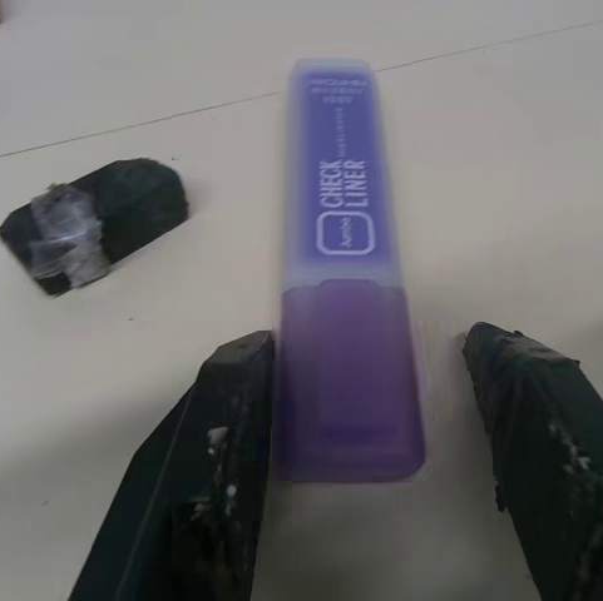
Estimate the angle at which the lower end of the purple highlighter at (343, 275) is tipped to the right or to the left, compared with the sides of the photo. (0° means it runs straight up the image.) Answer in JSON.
{"direction": "right", "degrees": 5}

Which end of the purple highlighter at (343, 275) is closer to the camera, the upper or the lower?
The lower end

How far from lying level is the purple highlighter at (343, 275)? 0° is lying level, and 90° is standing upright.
0 degrees

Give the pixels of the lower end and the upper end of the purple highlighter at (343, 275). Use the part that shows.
(360, 482) and (325, 59)

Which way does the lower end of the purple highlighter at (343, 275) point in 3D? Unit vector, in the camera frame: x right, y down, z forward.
x=0.02, y=0.84, z=-0.55

